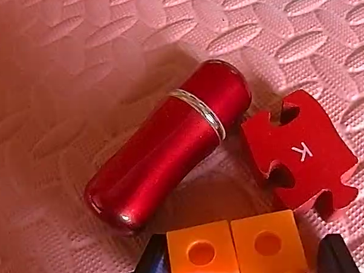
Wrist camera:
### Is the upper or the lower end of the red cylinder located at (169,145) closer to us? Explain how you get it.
Ends: upper (241,73); lower (99,218)
Axis, lower to upper (right, down, forward): (0.68, -0.69, 0.25)
Result: The lower end

